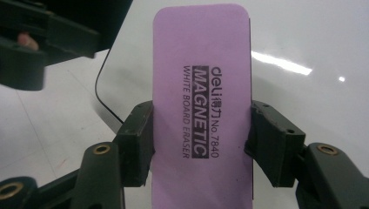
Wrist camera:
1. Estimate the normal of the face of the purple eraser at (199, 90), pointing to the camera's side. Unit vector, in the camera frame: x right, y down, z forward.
[-0.09, 0.01, -1.00]
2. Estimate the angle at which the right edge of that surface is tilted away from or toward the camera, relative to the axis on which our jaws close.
6° toward.
